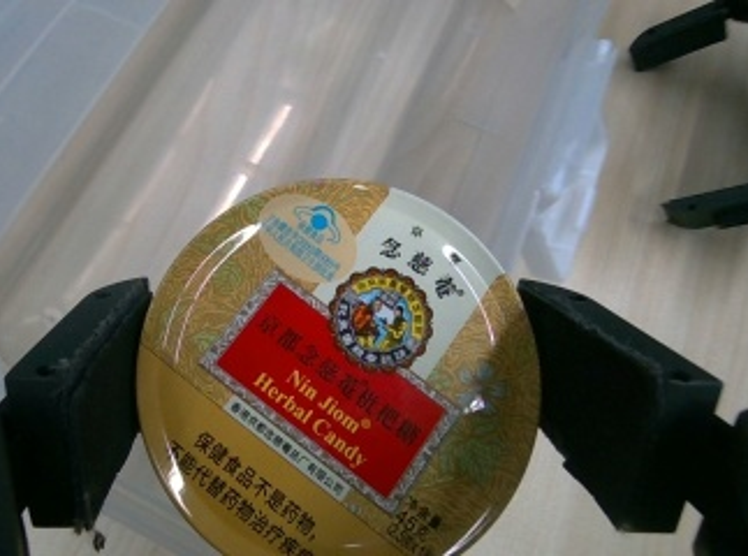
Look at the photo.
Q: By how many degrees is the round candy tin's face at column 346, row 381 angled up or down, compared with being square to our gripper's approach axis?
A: Up by 25 degrees.
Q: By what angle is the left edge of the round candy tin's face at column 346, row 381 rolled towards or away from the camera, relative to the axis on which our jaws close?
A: Towards the camera by 1 degree.
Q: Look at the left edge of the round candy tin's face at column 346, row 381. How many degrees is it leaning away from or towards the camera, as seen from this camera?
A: Towards the camera by 7 degrees.
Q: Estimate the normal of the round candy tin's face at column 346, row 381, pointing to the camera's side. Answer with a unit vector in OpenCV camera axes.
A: x=0.18, y=-0.12, z=-0.98
